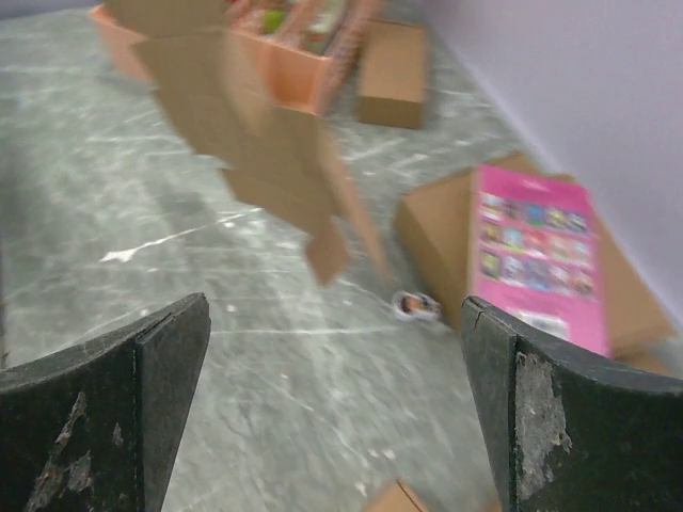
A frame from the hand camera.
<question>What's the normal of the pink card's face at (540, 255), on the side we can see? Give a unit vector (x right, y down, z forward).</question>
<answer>(0.07, -0.47, -0.88)</answer>
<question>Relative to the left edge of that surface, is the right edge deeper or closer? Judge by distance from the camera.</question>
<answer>deeper</answer>
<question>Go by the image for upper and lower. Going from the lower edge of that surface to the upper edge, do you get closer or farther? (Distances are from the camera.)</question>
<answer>farther</answer>
